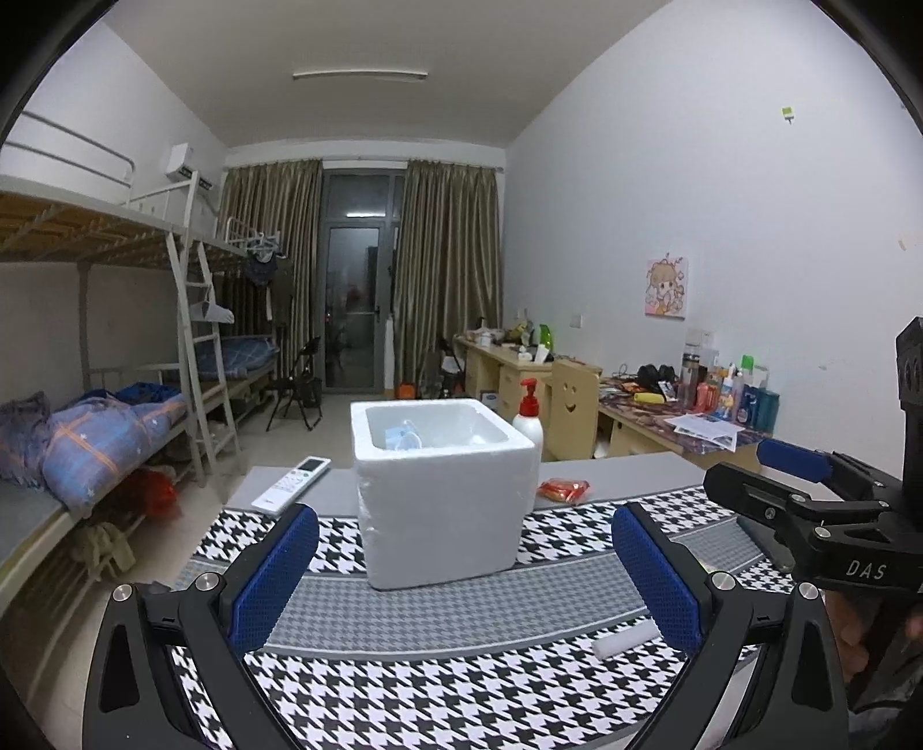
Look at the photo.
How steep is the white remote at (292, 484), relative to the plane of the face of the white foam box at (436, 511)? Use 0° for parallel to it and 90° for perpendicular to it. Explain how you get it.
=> Ends: right (327, 456); left (257, 514)
Axis, left to right (right, down, forward): (0.15, -0.17, 0.97)
Other normal: (0.32, 0.19, -0.93)
Result: 63°
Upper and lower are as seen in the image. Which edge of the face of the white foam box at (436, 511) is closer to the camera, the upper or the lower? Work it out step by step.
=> Normal (right, down, forward): (0.32, 0.19, -0.93)
Result: the upper edge
